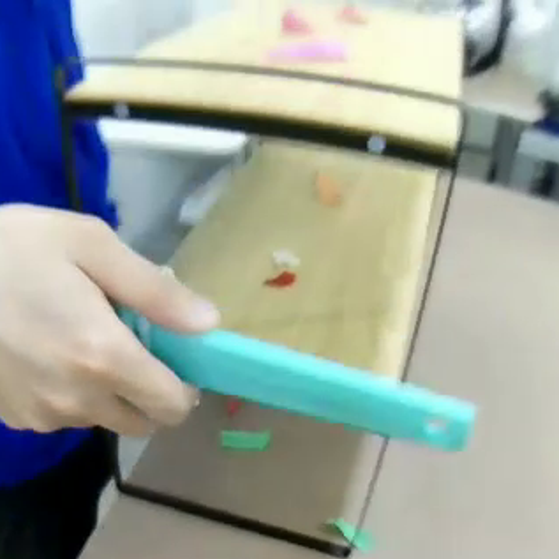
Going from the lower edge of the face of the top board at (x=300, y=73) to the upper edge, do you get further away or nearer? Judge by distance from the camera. Further away
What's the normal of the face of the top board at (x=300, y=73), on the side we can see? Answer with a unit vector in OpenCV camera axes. [0.06, -0.82, -0.56]
